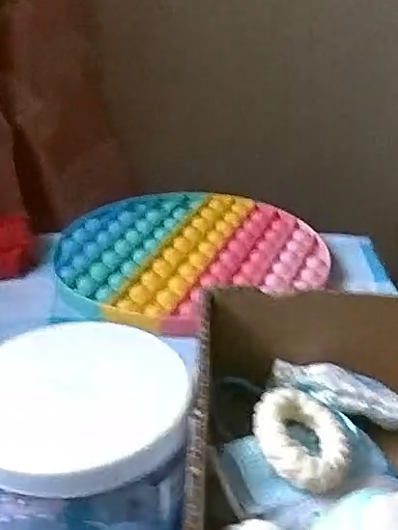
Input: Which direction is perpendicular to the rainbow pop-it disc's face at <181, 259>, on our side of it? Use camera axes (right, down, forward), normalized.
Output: [0.01, -0.87, -0.49]
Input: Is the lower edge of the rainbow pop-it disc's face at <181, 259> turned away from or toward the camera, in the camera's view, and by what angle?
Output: 61° toward
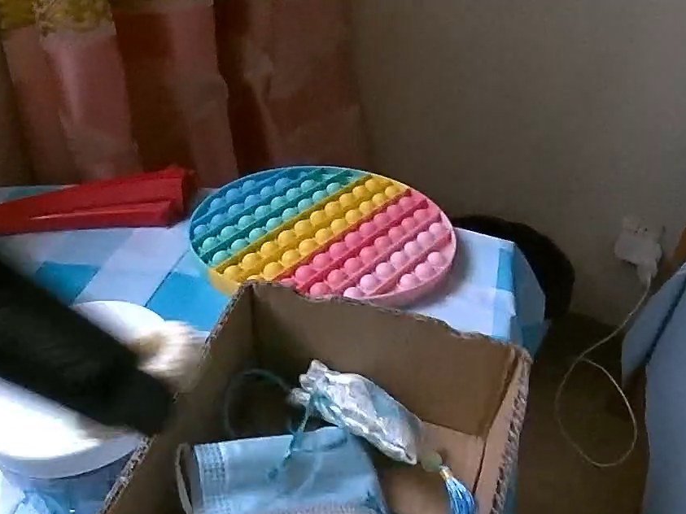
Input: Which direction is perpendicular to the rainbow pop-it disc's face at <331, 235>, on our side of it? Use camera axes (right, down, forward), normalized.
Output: [0.06, -0.82, -0.57]
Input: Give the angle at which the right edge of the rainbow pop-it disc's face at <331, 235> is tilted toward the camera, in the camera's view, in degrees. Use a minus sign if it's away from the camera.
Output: -4
